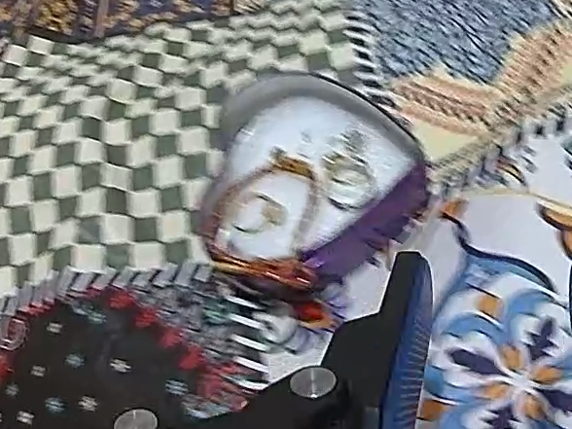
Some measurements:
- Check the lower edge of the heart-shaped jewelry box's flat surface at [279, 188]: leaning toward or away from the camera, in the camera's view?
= toward
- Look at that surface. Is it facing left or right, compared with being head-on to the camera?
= left
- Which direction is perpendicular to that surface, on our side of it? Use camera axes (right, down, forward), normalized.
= x=-0.29, y=-0.55, z=-0.79
